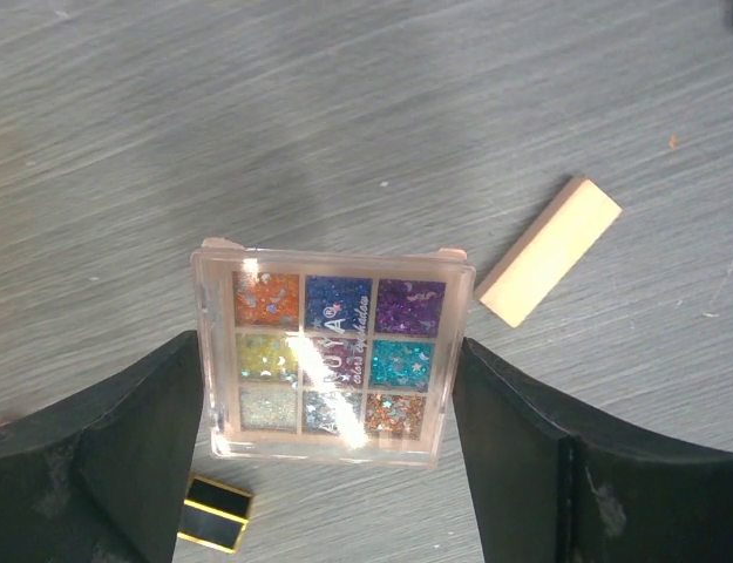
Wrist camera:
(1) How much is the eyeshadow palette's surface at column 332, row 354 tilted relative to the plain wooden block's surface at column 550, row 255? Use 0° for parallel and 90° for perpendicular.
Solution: 14 degrees
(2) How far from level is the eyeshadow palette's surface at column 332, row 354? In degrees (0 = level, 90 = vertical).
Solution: 13 degrees
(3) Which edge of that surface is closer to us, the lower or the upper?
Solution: Upper
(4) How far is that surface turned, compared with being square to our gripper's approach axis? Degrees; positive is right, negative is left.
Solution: -1
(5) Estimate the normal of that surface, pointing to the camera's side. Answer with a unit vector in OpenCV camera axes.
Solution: [0.03, 0.44, -0.90]
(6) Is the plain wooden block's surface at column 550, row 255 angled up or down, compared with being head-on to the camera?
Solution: Down
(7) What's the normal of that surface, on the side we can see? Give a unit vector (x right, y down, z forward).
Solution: [0.02, 0.20, -0.98]
